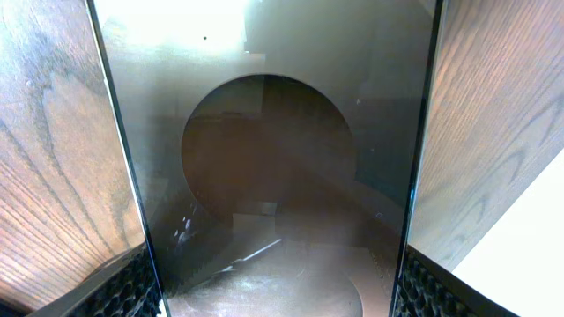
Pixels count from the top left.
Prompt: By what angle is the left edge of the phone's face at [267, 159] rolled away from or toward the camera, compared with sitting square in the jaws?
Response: 2° away

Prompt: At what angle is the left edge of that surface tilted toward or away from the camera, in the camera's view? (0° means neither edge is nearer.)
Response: 5° away

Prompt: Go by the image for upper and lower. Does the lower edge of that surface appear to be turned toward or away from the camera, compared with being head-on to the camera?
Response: away

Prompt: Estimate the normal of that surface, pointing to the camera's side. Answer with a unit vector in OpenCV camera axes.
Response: x=-0.04, y=0.33, z=-0.94

